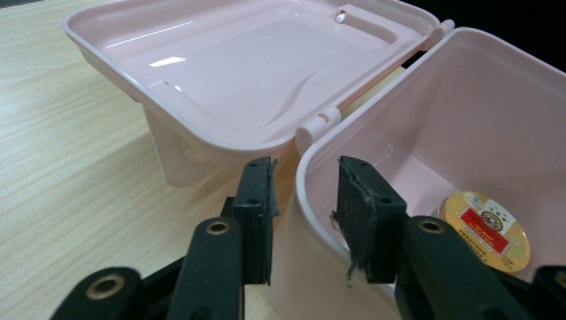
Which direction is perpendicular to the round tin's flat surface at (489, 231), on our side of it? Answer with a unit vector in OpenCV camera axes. [0.18, -0.60, -0.78]
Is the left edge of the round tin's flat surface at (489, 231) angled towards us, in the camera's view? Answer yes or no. Yes
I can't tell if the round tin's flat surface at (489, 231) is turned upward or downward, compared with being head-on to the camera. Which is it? Up
